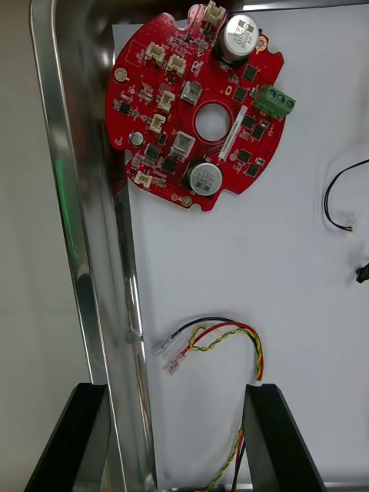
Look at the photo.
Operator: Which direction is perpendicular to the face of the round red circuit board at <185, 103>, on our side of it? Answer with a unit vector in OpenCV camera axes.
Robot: [0.13, 0.31, -0.94]
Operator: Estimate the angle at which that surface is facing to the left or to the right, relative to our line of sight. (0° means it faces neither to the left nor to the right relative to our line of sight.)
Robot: to the right by 8 degrees
